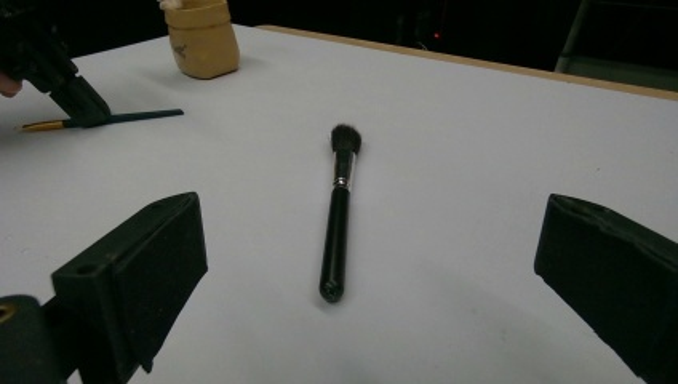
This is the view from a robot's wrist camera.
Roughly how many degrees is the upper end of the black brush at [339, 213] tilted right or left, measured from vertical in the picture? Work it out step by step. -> Ends: upper [348, 125]; lower [329, 303]
Result: 6° right
